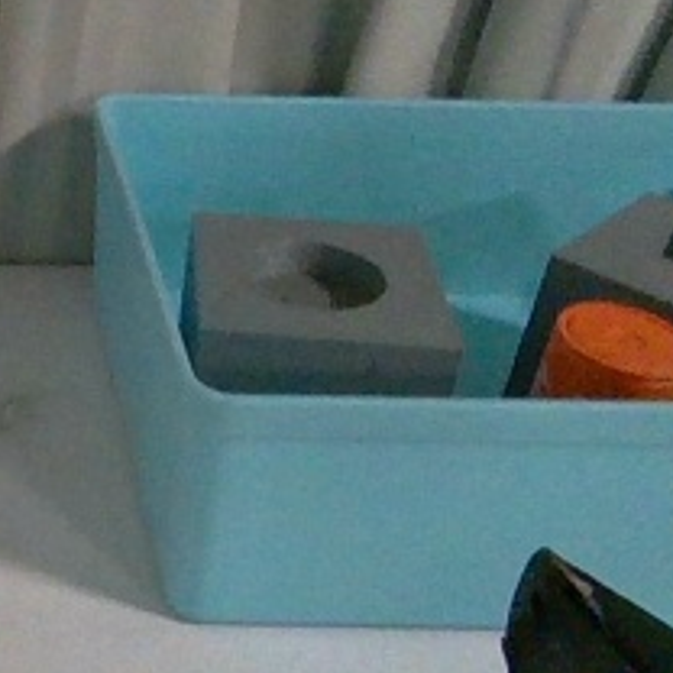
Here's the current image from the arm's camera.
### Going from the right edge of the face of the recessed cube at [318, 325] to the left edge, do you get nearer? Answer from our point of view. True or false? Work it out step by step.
Normal (right, down, forward): [0.18, -0.81, -0.55]
Result: True.

